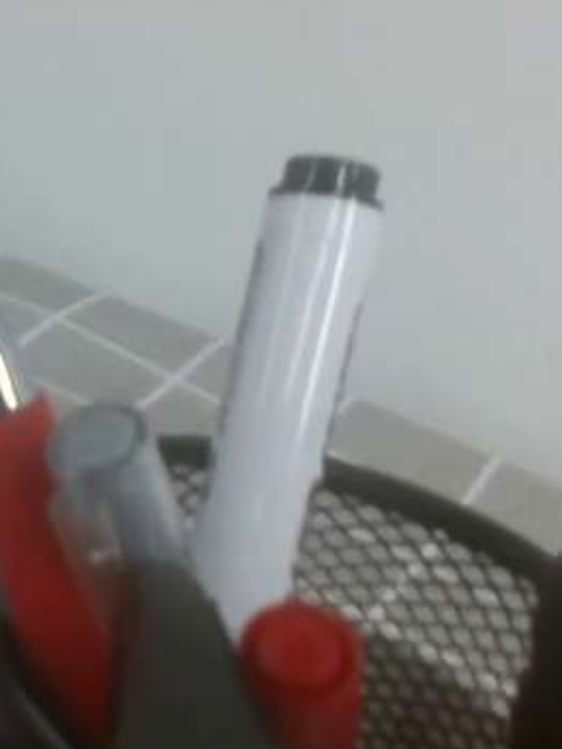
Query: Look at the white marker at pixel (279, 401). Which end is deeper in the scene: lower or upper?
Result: Upper.
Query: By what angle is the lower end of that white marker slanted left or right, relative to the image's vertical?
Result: Left by 13 degrees.
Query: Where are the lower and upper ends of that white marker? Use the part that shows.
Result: (226, 636) and (335, 158)
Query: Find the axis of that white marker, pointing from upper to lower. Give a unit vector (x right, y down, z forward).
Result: x=-0.20, y=0.96, z=-0.17
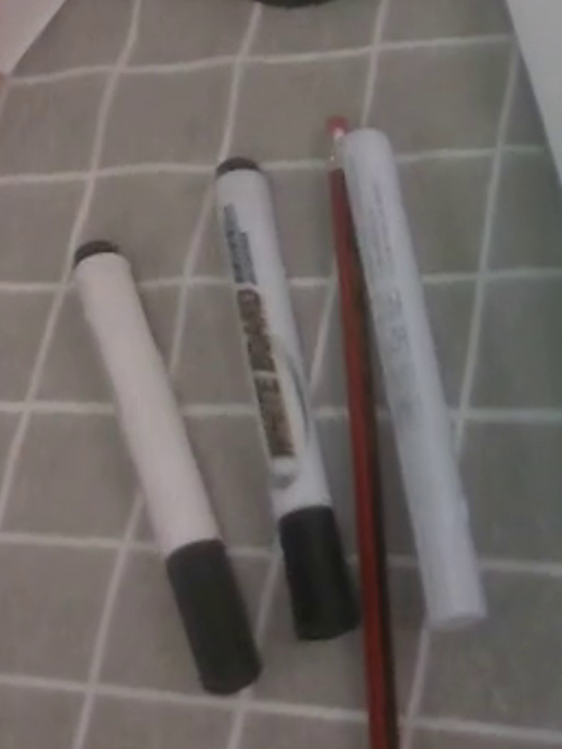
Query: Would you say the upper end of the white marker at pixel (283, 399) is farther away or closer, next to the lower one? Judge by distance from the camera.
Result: Farther away.
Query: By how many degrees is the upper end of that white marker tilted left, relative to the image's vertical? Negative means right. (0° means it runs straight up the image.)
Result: 11
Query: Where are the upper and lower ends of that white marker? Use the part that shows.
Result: (233, 159) and (330, 638)
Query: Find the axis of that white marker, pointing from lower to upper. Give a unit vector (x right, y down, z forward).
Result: x=-0.17, y=-0.86, z=0.48
